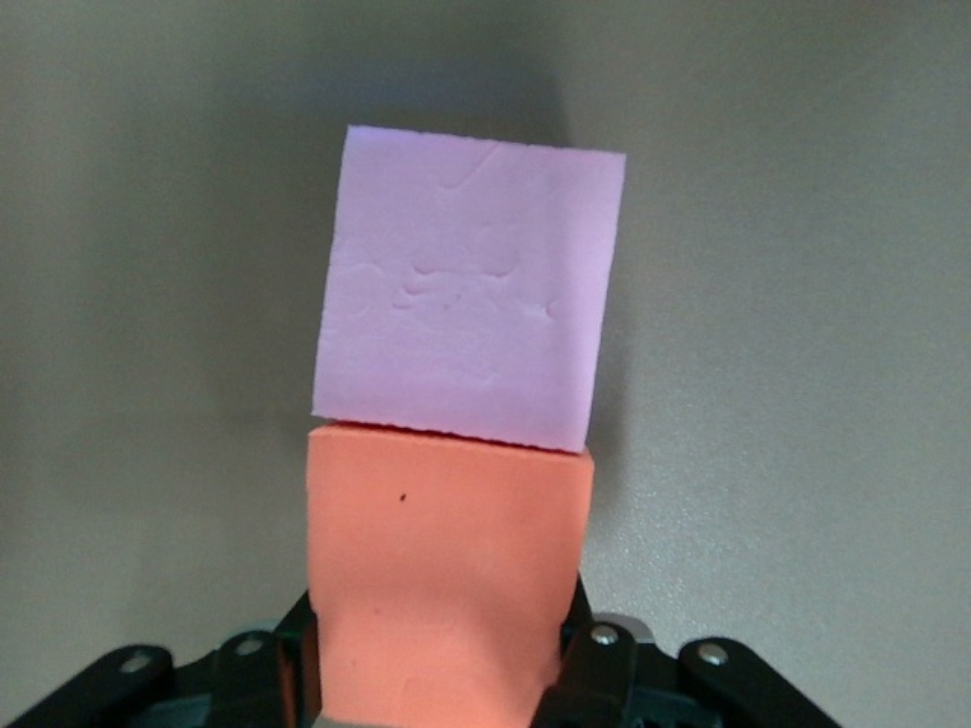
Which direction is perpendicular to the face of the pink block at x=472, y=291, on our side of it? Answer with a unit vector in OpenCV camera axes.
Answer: x=-0.10, y=0.00, z=-0.99
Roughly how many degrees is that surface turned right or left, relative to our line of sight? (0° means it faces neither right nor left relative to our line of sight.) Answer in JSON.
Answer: {"direction": "left", "degrees": 7}
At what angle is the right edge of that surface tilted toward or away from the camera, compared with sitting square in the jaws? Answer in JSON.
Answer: {"direction": "toward", "degrees": 6}
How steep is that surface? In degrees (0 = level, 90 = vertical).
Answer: 2 degrees
